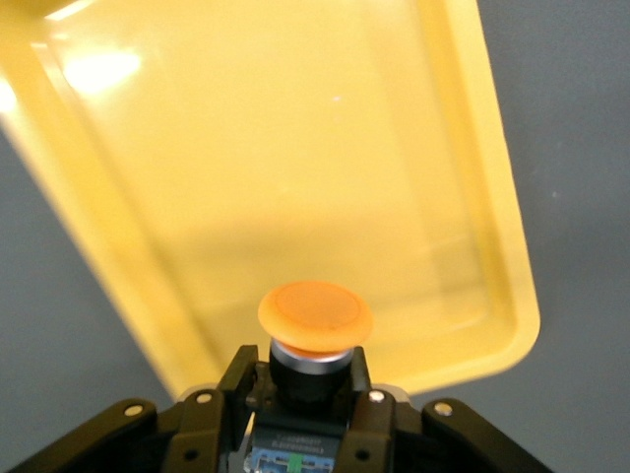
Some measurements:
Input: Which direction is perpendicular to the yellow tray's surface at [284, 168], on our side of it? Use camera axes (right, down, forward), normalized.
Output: (-0.06, 0.35, -0.93)
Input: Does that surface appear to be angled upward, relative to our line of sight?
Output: no
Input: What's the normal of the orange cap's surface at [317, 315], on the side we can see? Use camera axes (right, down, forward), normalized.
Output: (0.09, -0.91, -0.42)
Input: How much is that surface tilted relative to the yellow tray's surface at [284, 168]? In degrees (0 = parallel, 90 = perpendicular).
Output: 86 degrees
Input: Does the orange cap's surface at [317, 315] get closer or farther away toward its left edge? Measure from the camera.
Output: closer
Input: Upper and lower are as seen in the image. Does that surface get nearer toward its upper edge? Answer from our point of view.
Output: no
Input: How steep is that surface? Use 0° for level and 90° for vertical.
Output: 87 degrees
